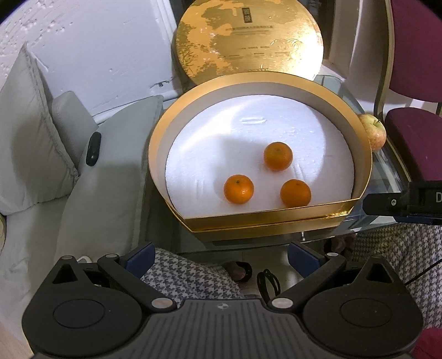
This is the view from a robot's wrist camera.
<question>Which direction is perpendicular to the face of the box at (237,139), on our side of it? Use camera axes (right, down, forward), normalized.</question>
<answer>(-0.16, -0.52, -0.84)</answer>
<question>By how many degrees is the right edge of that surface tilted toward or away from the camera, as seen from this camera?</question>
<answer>Toward the camera by 7 degrees.</answer>
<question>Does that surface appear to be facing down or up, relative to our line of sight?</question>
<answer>Up.</answer>
